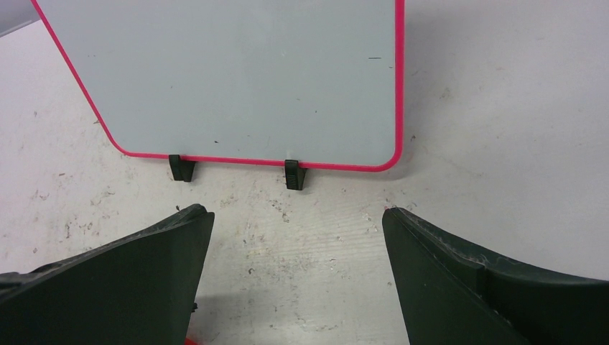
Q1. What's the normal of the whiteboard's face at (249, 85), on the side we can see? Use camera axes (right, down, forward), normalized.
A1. [-0.33, 0.56, -0.76]

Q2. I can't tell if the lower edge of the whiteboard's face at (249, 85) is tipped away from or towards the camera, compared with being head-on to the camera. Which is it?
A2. away

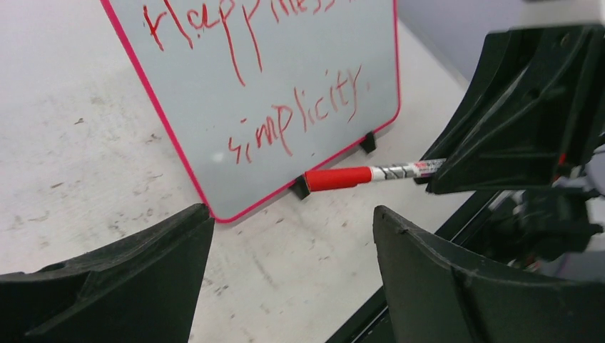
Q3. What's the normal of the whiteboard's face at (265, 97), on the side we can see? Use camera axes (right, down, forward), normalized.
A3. [0.59, 0.34, -0.73]

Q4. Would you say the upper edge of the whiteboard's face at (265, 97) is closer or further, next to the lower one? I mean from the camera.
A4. closer

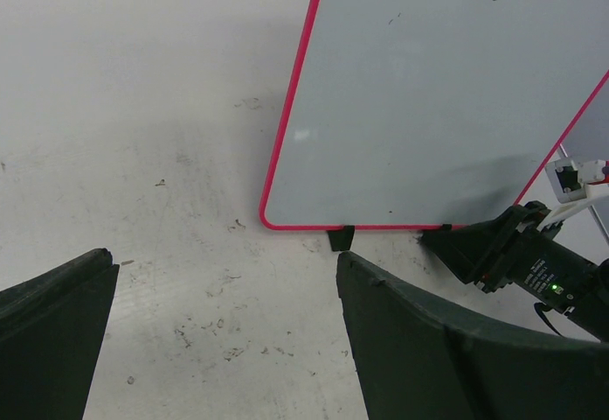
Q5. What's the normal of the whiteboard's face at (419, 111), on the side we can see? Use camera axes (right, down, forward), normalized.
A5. [0.37, 0.56, -0.74]

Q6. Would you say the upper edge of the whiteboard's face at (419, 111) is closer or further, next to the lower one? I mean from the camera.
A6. closer

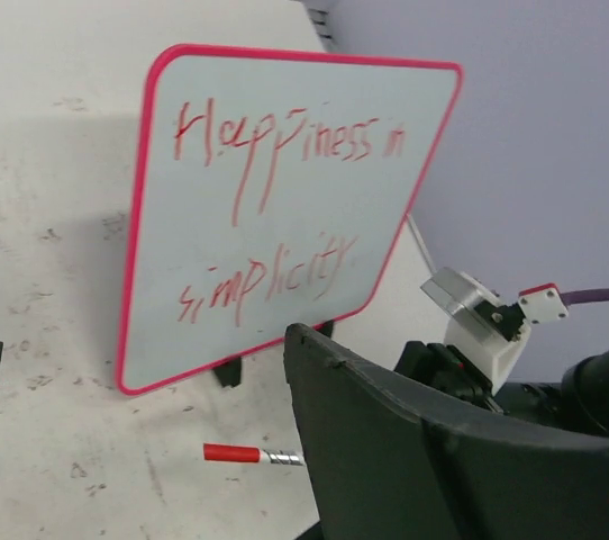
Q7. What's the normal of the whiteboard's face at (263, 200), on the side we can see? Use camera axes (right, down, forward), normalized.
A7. [0.71, 0.48, -0.51]

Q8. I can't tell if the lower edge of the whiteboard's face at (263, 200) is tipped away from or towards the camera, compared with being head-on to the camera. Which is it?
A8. away

